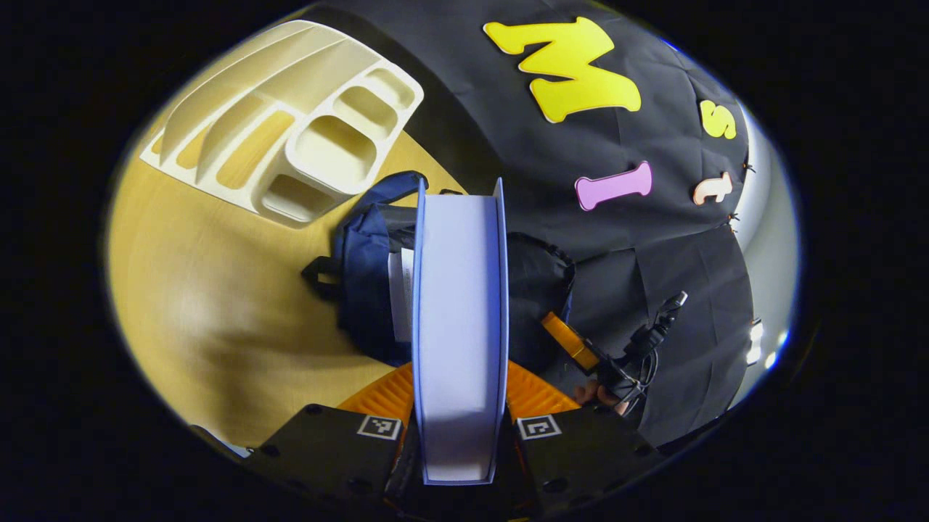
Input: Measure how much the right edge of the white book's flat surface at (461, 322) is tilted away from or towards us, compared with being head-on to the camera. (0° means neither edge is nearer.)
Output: 3° away.
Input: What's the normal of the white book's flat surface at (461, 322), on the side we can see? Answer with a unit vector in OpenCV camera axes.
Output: [0.06, -0.22, -0.97]
